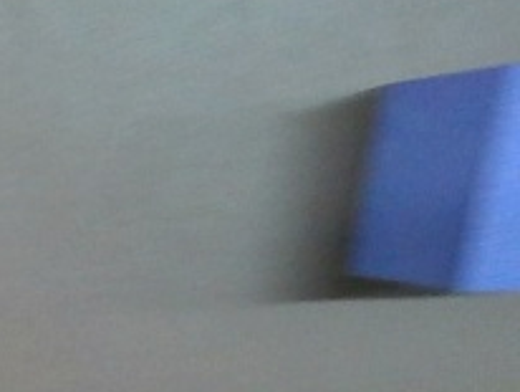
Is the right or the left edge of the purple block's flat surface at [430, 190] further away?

left

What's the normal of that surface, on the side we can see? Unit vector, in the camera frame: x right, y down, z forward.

(-0.91, -0.06, -0.41)

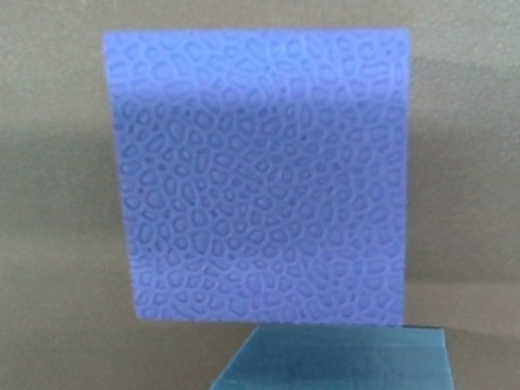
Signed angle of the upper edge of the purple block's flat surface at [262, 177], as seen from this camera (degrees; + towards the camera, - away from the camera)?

10

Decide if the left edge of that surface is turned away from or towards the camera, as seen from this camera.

away

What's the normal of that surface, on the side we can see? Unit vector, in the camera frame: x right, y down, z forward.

(-0.26, 0.19, -0.95)

